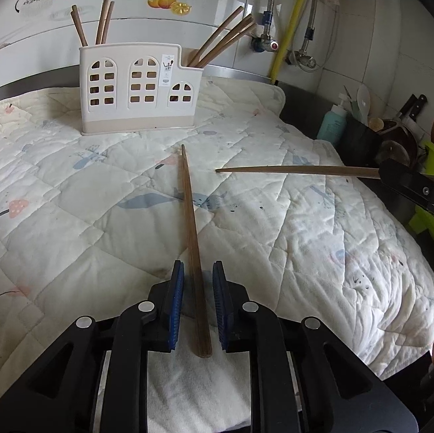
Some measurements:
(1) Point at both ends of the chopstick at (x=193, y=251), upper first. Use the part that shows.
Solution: (x=182, y=144) and (x=206, y=357)
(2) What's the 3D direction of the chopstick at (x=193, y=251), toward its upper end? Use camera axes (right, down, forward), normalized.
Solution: [-0.17, -0.71, 0.68]
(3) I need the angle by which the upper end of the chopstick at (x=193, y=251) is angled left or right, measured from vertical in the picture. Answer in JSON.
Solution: {"direction": "left", "degrees": 6}
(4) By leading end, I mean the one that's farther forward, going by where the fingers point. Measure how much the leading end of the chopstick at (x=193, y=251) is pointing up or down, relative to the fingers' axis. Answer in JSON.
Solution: {"direction": "up", "degrees": 30}
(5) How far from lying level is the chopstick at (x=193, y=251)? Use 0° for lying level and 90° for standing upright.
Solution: 1°
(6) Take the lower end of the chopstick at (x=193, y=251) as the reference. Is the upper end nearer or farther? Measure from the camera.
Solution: Farther
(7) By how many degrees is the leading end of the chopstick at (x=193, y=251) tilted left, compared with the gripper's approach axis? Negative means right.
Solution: 7
